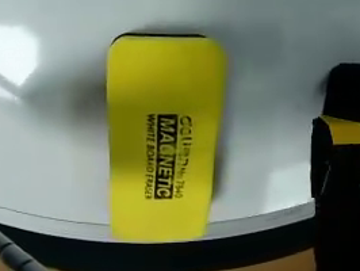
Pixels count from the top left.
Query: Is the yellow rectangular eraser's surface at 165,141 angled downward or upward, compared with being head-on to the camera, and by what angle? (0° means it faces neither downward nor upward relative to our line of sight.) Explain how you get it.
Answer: Normal (right, down, forward): (0.13, 0.43, -0.89)
Result: down by 27 degrees
